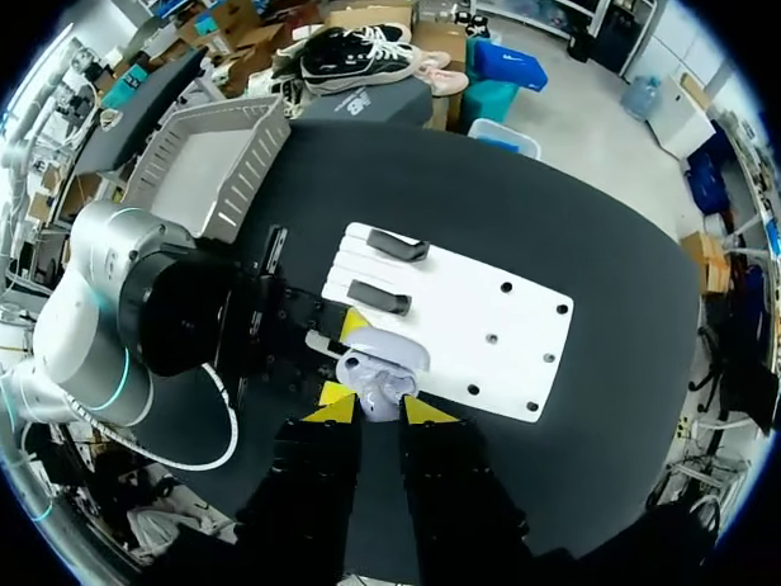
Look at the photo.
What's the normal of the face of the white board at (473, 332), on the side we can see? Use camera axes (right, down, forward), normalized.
(-0.09, -0.16, -0.98)
